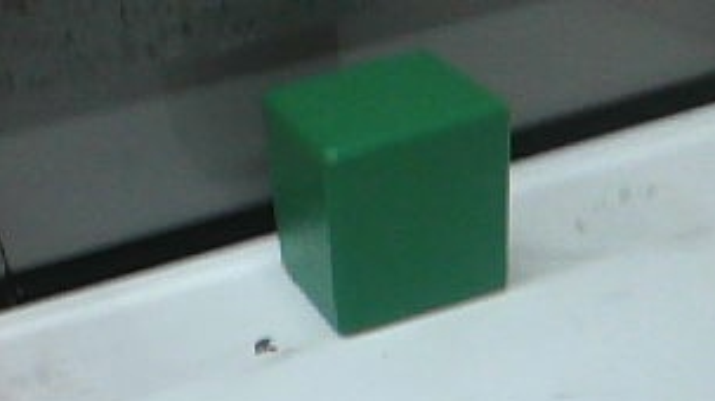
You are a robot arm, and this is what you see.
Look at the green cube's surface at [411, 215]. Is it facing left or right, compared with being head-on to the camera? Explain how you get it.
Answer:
Normal (right, down, forward): (0.35, 0.34, -0.87)
Result: Right
